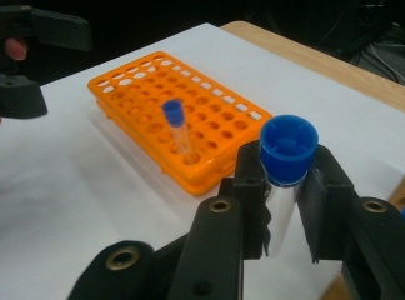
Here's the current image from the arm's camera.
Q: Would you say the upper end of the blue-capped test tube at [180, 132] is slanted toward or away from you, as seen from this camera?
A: Toward.
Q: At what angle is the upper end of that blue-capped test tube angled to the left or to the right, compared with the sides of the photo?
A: Left by 17°.
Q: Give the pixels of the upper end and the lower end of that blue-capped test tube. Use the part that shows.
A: [170, 100] and [189, 164]
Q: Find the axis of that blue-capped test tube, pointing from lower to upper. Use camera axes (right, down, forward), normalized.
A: [-0.14, -0.61, -0.78]
